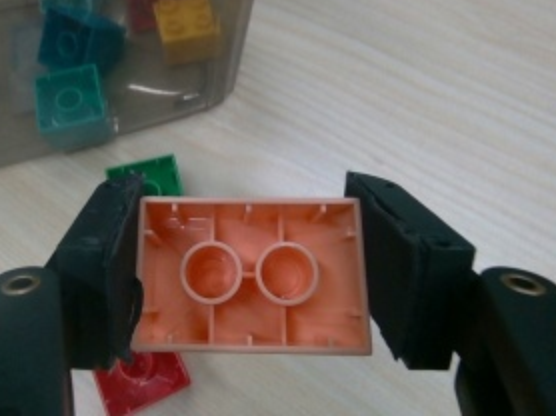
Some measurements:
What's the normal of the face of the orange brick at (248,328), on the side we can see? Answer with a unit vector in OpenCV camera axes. x=0.06, y=-0.25, z=-0.97
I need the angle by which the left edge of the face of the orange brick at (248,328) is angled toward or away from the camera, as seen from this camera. 0 deg
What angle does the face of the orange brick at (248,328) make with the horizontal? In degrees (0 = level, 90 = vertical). 9 deg
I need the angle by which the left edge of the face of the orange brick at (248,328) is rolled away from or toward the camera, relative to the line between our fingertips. Away by 6 deg
